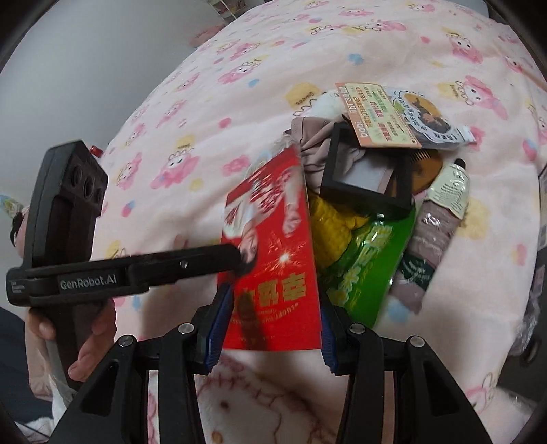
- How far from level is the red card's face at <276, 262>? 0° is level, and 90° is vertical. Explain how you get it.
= Normal (right, down, forward): x=-0.66, y=-0.39, z=-0.65
Up: x=-0.37, y=-0.37, z=-0.85
Result: 20°.
